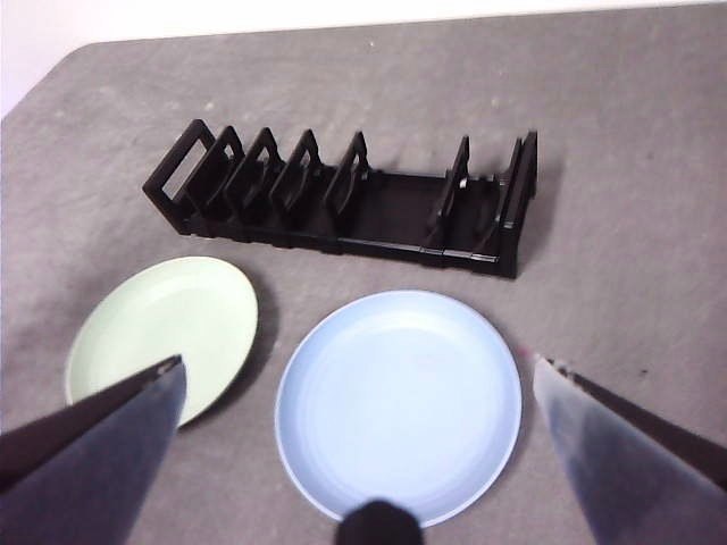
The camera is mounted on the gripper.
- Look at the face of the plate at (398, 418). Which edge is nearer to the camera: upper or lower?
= the lower edge
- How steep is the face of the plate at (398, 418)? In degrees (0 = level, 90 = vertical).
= 1°
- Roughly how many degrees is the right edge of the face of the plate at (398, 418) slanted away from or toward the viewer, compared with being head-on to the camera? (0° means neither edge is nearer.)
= toward the viewer by 12°
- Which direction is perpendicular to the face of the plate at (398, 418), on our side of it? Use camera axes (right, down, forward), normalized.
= x=-0.25, y=-0.57, z=-0.78
